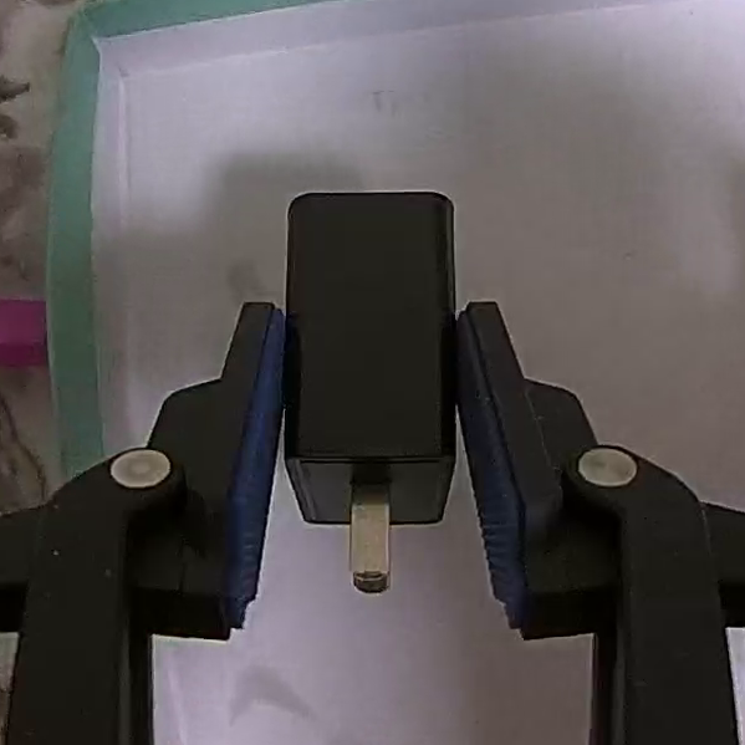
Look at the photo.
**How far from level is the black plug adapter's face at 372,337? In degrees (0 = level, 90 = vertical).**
14°

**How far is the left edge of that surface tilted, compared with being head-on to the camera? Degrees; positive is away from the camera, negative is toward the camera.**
3

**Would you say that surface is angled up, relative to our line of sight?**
yep

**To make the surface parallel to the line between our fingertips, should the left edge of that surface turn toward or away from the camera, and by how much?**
turn it toward the camera by 4°

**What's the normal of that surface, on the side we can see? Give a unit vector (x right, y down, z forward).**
(-0.04, -0.35, -0.93)

